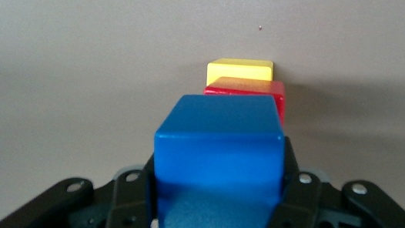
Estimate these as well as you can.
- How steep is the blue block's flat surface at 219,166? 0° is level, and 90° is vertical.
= 4 degrees
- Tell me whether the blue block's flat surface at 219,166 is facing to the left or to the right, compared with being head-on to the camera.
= to the left
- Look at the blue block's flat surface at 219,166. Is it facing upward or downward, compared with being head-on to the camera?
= downward
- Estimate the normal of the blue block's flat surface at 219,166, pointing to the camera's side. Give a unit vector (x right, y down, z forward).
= (-0.20, 0.26, -0.95)
